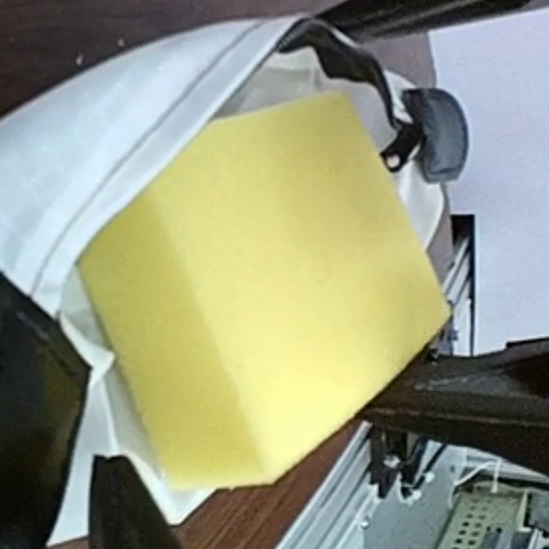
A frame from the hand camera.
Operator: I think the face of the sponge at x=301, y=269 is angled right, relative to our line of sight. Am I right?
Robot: yes
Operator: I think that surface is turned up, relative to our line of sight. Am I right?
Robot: yes
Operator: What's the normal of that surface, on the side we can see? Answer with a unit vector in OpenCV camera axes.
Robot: (0.72, -0.25, -0.65)
